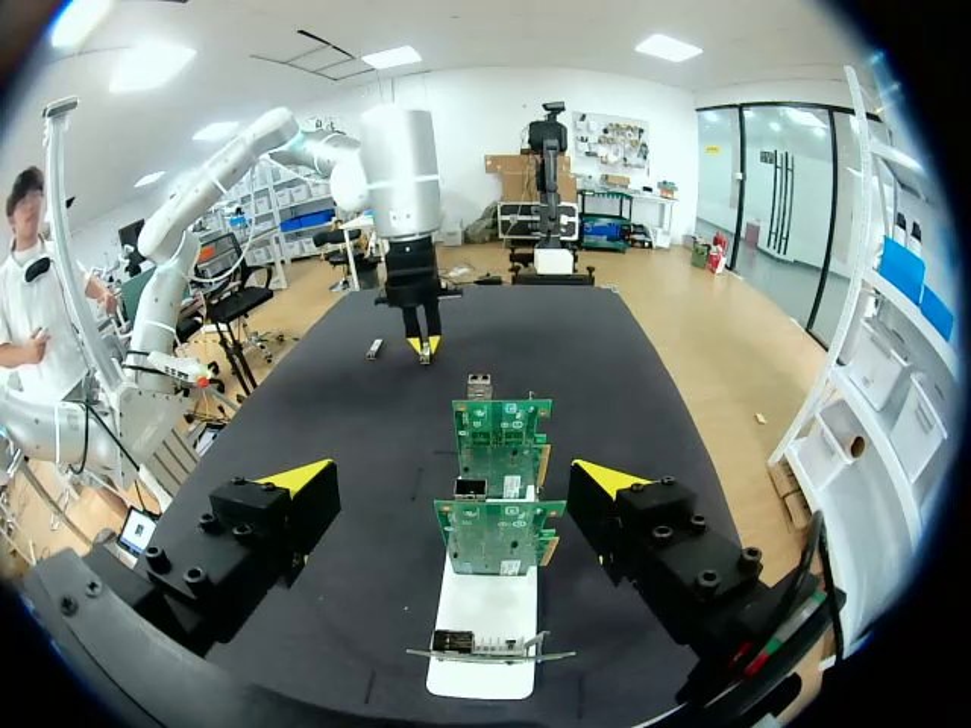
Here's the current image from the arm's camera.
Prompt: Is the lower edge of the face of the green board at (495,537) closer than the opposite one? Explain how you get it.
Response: Normal (right, down, forward): x=-0.03, y=0.57, z=-0.82
Result: No.

